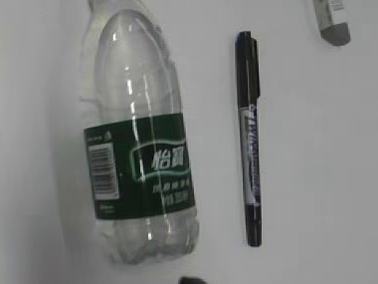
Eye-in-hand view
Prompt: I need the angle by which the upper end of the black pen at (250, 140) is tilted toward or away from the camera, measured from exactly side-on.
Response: Away by 1 degree.

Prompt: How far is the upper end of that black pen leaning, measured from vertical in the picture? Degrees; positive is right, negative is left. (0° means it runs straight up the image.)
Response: -2

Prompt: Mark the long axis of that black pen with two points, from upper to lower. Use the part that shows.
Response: (247, 31) and (253, 246)

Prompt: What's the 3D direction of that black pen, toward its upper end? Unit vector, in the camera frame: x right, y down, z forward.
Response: (-0.05, -1.00, 0.01)

